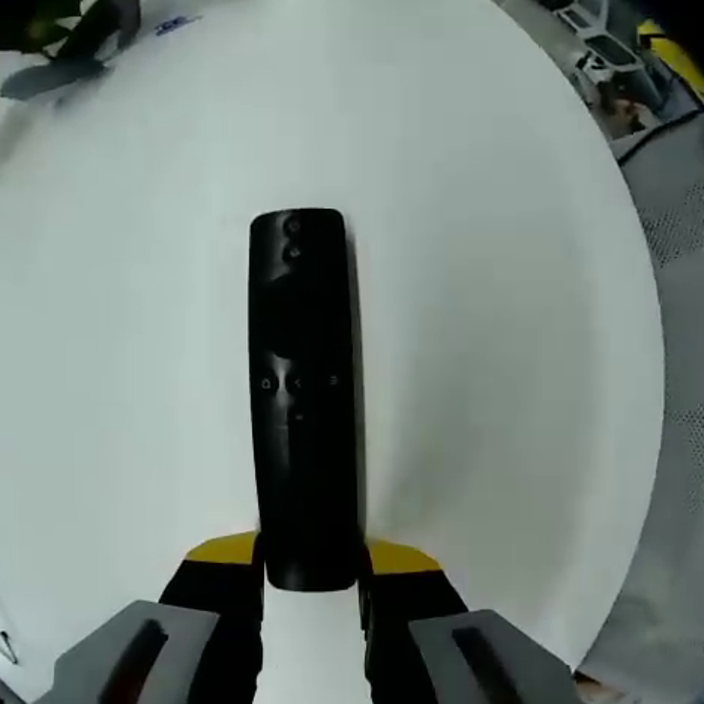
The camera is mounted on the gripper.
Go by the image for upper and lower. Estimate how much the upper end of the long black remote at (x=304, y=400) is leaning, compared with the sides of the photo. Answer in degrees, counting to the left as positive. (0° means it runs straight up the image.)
2
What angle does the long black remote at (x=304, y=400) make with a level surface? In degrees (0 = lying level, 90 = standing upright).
0°.
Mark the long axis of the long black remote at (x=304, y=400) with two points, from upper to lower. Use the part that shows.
(x=300, y=209) and (x=311, y=591)
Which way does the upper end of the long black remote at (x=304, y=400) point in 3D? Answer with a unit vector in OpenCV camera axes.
(-0.03, -1.00, 0.08)
